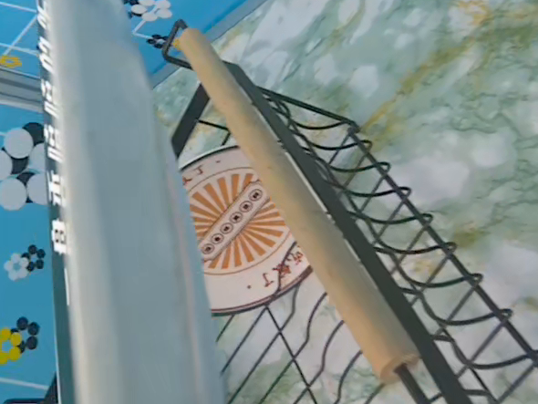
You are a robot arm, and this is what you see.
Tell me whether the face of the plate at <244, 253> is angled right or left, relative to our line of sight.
Right

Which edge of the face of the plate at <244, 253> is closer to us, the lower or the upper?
Upper

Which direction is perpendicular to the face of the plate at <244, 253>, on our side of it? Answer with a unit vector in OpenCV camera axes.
(0.26, 0.60, -0.76)

